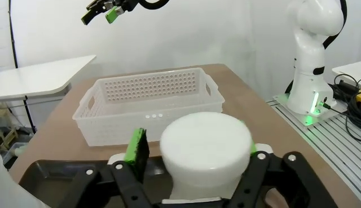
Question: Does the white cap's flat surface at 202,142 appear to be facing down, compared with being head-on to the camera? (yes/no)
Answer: No.

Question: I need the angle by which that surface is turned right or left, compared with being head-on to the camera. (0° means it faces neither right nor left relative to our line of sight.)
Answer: 6° left.

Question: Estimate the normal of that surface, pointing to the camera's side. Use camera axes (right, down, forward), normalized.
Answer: (-0.13, -0.83, -0.53)

